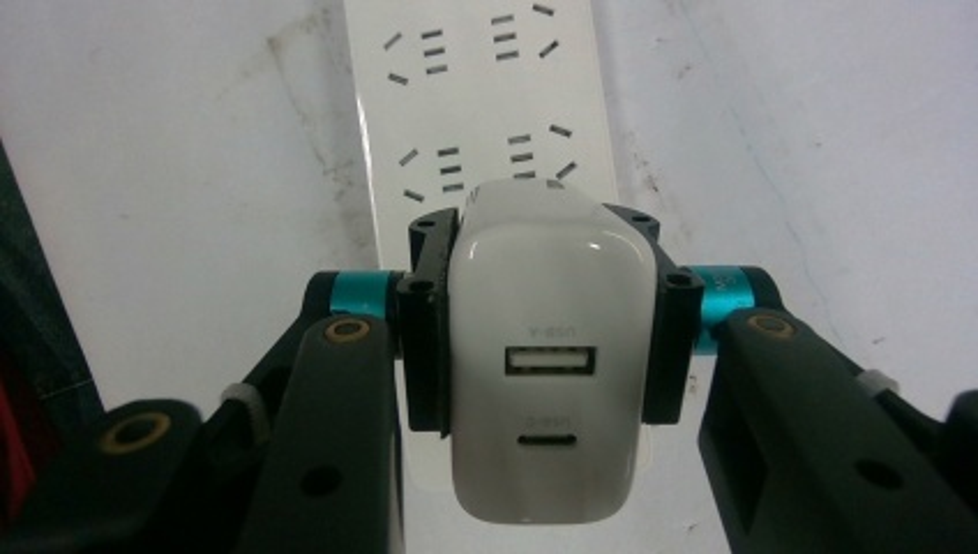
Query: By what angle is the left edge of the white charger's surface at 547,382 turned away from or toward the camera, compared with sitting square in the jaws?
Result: away by 1°
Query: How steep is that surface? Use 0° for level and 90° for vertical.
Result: 16°
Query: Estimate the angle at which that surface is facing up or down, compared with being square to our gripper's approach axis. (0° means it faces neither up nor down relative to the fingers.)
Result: up by 2°
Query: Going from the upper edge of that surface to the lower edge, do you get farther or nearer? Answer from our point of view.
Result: farther
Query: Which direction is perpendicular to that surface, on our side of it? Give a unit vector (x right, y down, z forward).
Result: (-0.02, 0.27, -0.96)
